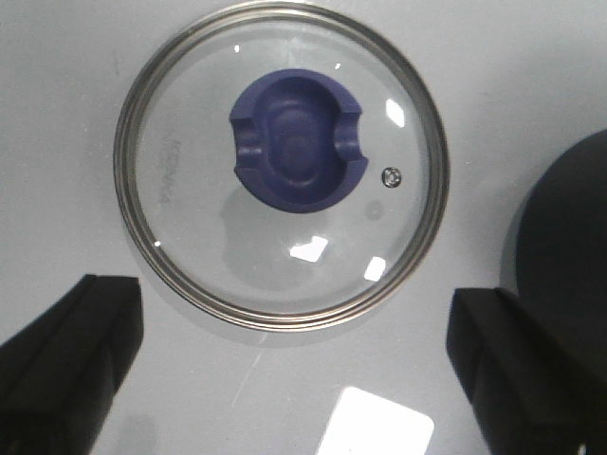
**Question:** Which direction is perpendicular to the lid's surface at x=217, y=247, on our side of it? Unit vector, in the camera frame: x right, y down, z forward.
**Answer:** [0.13, -0.05, -0.99]

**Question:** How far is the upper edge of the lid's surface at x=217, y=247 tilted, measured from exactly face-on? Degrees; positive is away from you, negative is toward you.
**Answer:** 1

